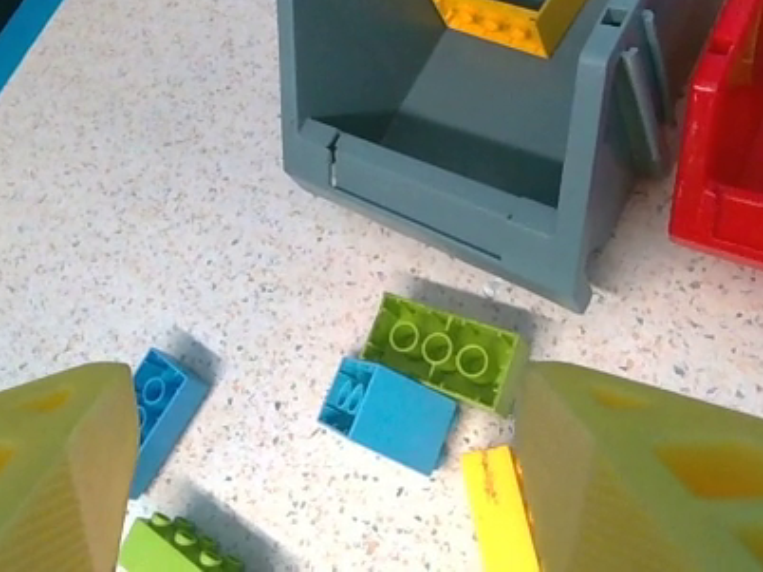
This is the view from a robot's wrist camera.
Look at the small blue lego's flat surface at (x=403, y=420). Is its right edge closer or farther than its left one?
Farther
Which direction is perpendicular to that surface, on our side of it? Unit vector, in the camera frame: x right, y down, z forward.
(0.34, 0.02, -0.94)
